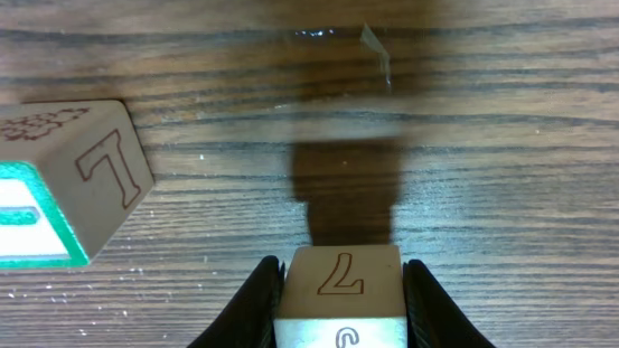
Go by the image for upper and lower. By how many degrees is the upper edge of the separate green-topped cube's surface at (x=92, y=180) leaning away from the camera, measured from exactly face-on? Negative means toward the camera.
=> 1
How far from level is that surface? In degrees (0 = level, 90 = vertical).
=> 90°
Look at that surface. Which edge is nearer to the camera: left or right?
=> left
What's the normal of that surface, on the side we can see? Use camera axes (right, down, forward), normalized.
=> (0.98, -0.03, -0.18)
